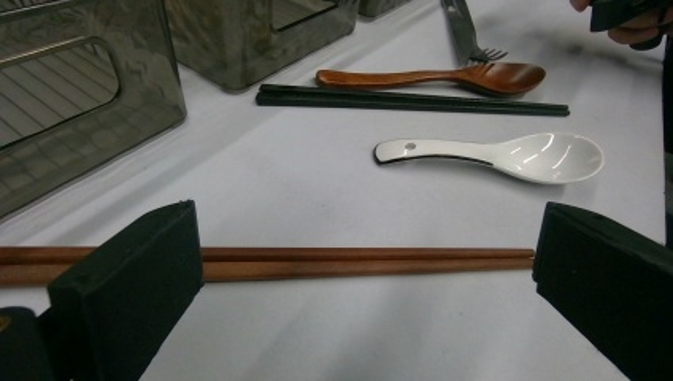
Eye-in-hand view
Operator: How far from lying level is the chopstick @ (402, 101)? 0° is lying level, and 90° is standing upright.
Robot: 0°.
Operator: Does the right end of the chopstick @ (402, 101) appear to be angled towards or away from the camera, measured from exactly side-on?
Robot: Away from the camera.
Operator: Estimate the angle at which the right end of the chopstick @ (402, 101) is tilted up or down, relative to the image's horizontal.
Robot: 3° down.
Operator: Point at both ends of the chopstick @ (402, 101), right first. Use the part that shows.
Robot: (569, 110) and (256, 94)
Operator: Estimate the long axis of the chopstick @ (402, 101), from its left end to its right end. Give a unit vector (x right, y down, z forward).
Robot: (0.98, 0.00, 0.19)
